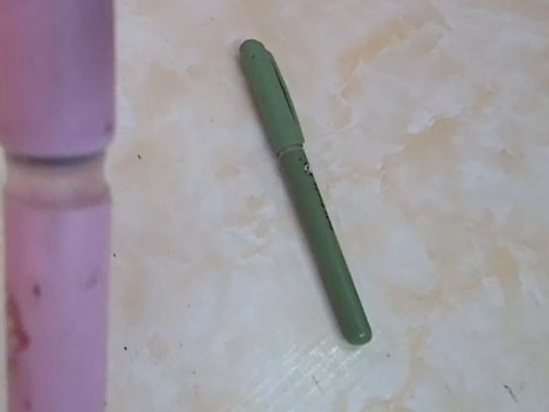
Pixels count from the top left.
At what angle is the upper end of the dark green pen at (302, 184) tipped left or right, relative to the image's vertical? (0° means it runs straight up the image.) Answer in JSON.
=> {"direction": "left", "degrees": 20}
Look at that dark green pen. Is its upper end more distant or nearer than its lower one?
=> More distant.
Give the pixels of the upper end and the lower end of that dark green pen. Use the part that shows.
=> (249, 39) and (360, 345)
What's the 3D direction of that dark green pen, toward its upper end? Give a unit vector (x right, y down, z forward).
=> [-0.29, -0.90, 0.31]
